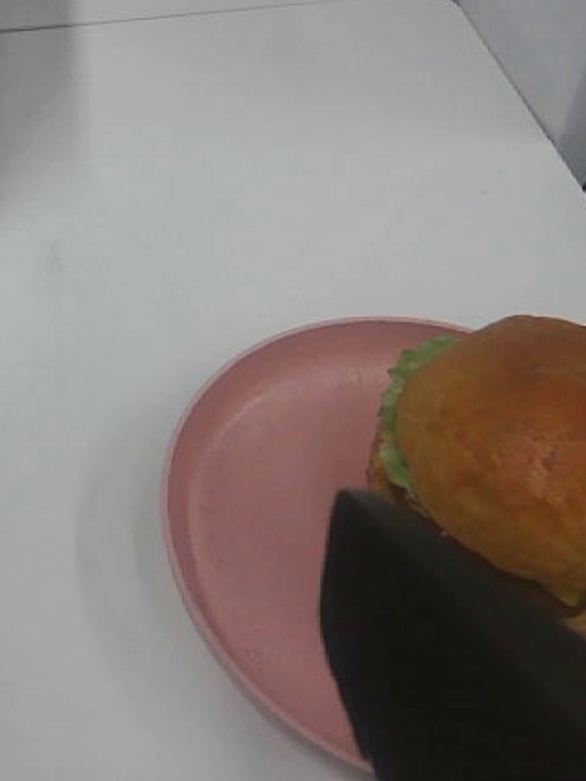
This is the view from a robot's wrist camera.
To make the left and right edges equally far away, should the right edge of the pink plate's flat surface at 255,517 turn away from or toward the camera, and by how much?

turn it toward the camera by 8°

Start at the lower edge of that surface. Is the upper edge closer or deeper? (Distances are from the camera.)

deeper

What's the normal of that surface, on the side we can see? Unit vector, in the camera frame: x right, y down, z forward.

x=0.14, y=-0.60, z=-0.79

